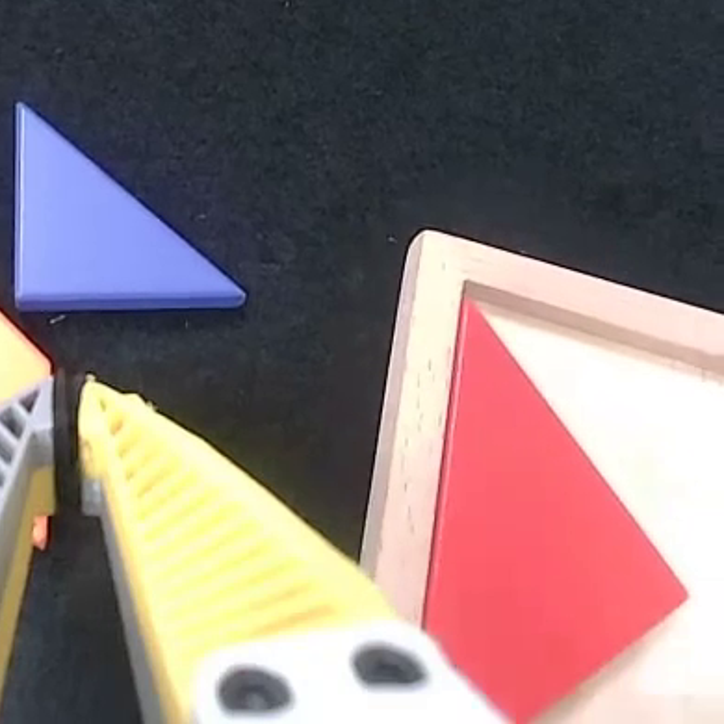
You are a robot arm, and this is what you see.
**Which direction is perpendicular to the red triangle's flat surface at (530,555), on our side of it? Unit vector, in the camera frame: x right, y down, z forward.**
(0.35, -0.29, -0.89)

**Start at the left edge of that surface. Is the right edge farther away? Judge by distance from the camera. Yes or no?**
yes

